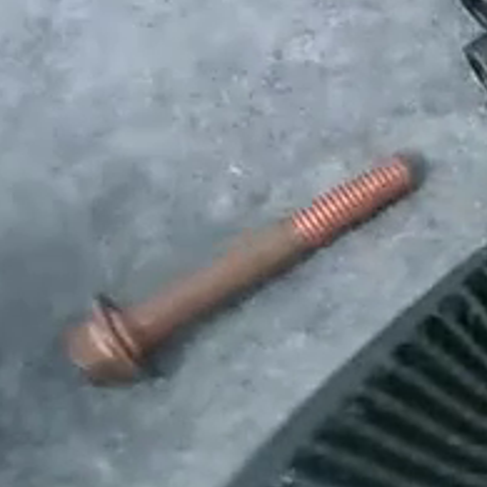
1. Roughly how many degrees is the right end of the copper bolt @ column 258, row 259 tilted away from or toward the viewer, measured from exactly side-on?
toward by 3°
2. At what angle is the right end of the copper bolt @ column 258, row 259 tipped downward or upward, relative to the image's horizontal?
up by 31°
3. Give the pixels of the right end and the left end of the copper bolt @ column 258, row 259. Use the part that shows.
column 418, row 163 and column 76, row 368
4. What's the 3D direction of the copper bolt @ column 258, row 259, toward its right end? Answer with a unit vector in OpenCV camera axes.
(0.85, -0.52, -0.05)
